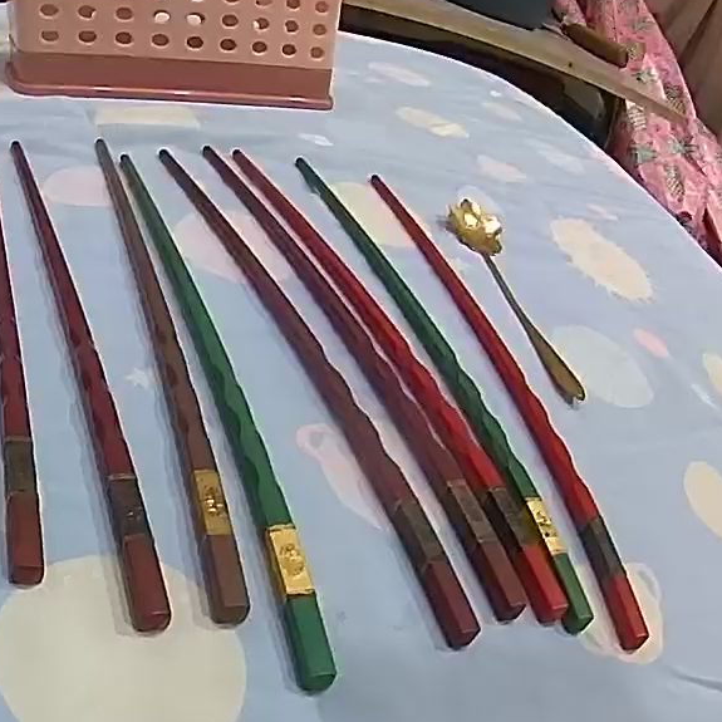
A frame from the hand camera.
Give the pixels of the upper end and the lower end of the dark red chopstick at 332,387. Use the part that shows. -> 161,152 and 466,645
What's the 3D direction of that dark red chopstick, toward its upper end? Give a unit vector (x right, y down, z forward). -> x=-0.45, y=-0.63, z=0.63
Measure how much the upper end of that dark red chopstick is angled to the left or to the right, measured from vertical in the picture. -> 32 degrees left.
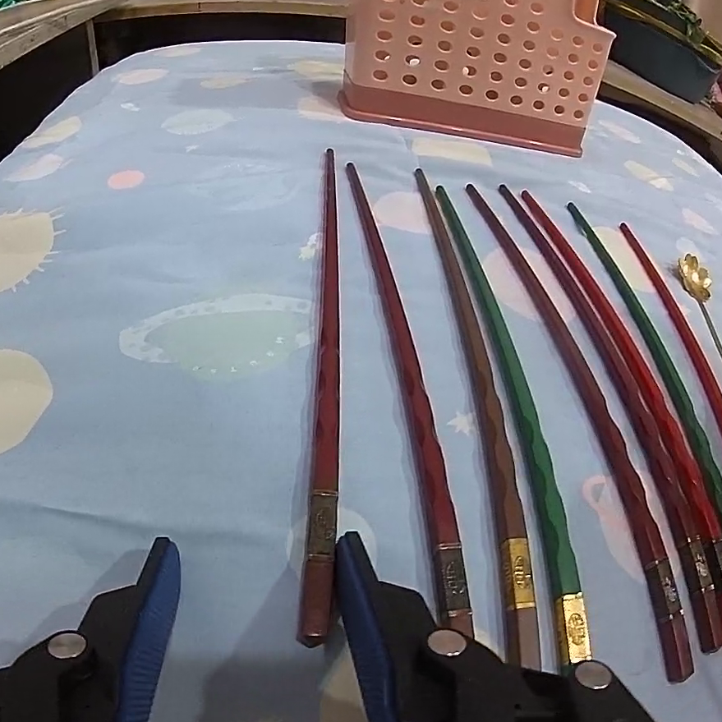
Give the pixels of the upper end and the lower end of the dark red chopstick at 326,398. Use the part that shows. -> 328,149 and 312,646
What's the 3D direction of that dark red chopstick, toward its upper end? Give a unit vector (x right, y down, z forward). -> x=-0.02, y=-0.75, z=0.66
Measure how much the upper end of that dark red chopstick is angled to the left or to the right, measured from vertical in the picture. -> 2 degrees right.
